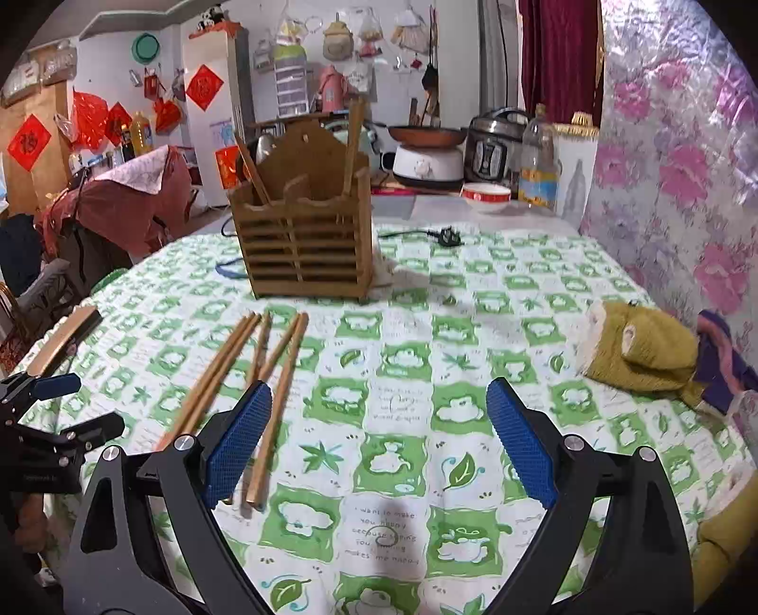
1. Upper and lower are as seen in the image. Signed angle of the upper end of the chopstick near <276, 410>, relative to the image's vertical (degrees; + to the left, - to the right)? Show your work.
Ends: upper <306, 313>; lower <252, 507>
Result: -16
